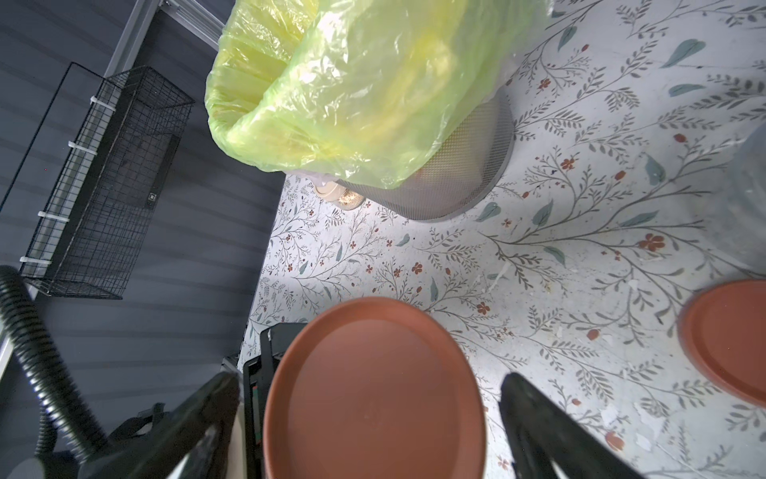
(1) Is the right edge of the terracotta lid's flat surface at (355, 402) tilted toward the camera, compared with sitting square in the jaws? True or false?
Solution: true
